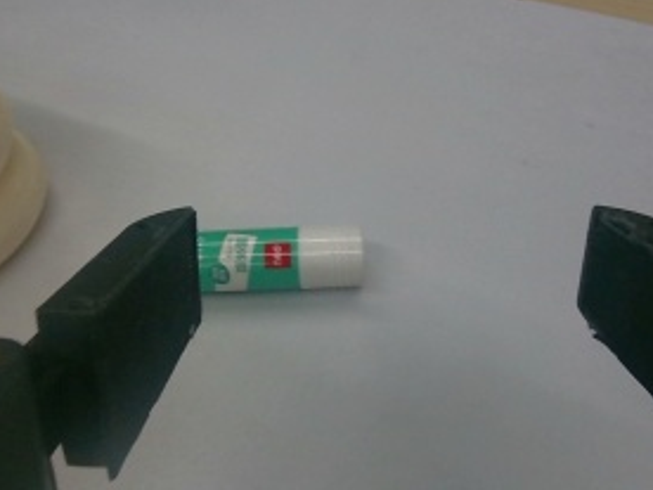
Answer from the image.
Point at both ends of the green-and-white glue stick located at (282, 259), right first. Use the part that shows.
(363, 256) and (199, 262)
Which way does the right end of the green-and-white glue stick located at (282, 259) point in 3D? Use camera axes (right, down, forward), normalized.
(1.00, -0.04, 0.01)
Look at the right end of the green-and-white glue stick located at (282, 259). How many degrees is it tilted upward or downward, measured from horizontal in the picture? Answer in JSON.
{"direction": "up", "degrees": 2}
